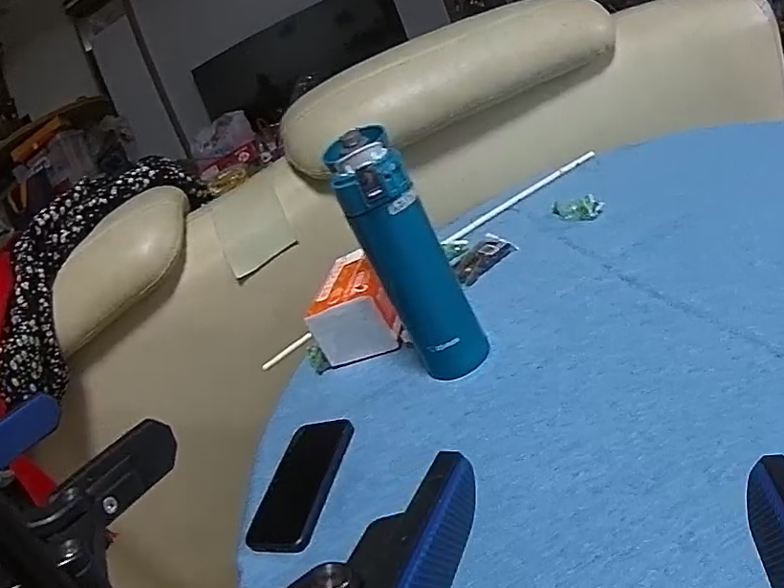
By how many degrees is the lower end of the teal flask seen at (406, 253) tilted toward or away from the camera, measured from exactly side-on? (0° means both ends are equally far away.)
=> 22 deg away
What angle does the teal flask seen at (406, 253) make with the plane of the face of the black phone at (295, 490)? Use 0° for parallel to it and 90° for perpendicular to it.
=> 89 deg
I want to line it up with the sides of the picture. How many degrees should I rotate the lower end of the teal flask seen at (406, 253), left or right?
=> Turn it 25 deg left
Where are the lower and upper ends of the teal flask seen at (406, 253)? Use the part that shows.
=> (467, 375) and (350, 130)
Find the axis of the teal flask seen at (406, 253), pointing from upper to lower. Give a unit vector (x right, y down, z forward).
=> x=0.43, y=0.81, z=0.40
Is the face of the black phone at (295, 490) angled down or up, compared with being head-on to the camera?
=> Up
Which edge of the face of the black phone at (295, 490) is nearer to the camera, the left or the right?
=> Right
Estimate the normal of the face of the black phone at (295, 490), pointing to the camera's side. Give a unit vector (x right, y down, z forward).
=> x=-0.45, y=-0.80, z=-0.40
